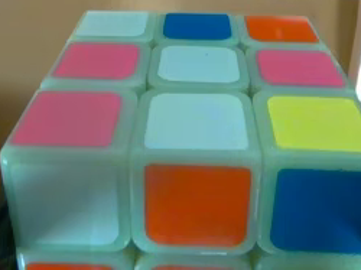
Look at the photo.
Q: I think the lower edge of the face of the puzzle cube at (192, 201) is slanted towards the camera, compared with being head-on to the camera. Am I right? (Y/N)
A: N
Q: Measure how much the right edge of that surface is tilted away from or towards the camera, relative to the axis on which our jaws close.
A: Towards the camera by 2 degrees.
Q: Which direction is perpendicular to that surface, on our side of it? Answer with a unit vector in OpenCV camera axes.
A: (-0.03, 0.55, -0.84)
